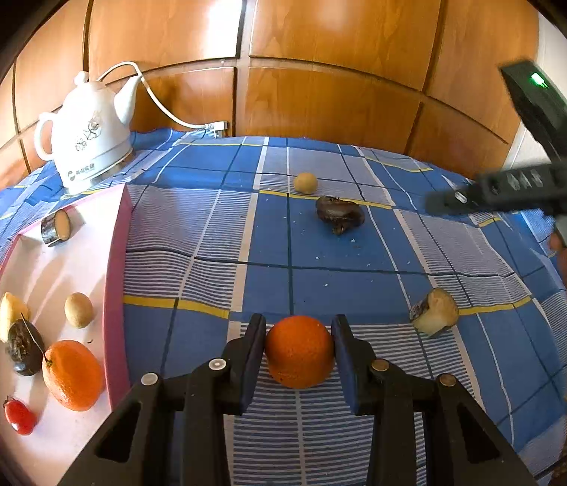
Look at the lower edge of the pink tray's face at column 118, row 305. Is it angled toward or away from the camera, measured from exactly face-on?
Toward.
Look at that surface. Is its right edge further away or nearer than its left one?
Further away.
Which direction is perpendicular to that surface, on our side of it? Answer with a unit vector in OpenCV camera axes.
[0.90, -0.17, 0.41]
